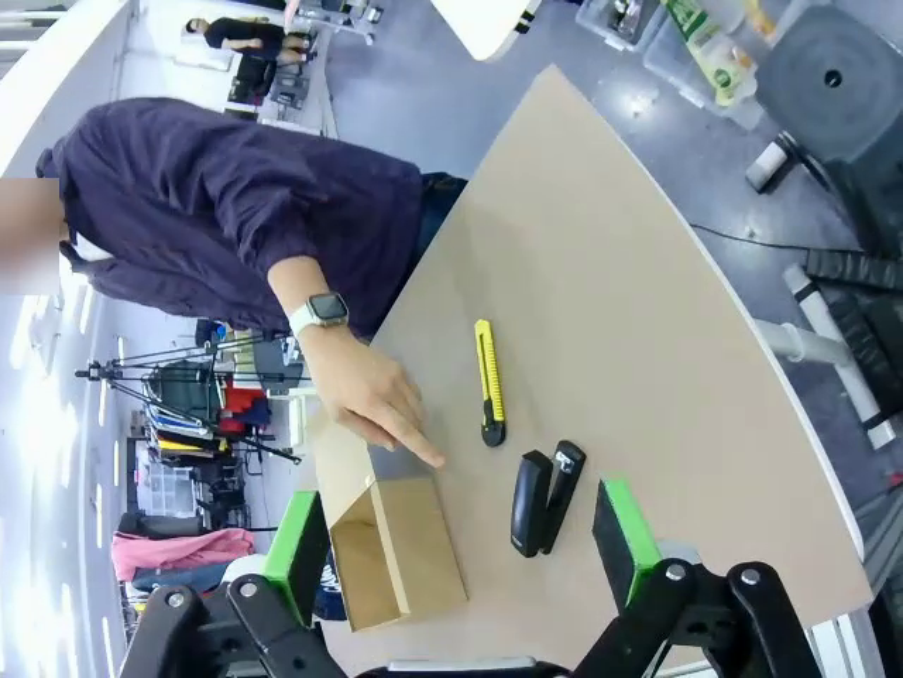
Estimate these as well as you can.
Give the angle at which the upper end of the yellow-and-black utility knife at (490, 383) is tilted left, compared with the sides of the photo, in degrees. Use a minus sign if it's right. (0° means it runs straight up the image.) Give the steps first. Ends: upper (483, 319); lower (496, 446)
Result: 6
